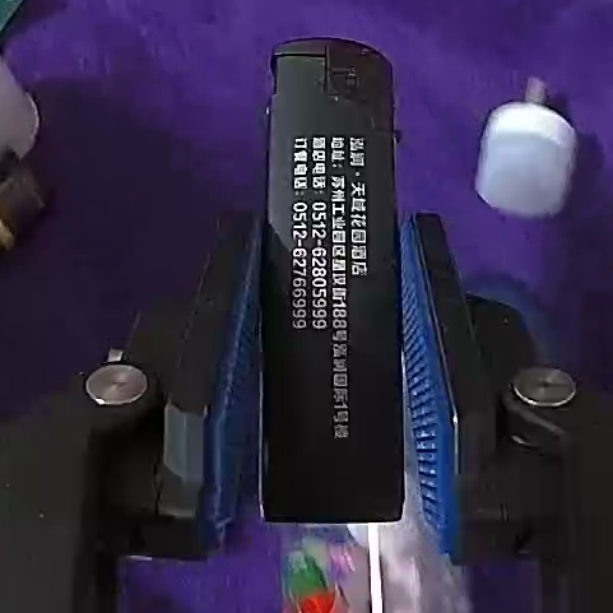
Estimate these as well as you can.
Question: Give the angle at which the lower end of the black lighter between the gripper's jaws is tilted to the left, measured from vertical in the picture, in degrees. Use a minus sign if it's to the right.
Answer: 1

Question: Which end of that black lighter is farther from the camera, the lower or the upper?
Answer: upper

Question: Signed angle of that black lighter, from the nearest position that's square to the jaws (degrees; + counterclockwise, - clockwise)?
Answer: -1

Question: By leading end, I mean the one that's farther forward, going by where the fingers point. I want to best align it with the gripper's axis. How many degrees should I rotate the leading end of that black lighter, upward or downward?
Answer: turn it down by 48°

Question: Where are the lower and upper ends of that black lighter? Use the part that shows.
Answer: column 325, row 523 and column 334, row 40

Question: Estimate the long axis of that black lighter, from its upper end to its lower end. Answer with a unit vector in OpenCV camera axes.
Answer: [-0.03, 0.99, -0.13]

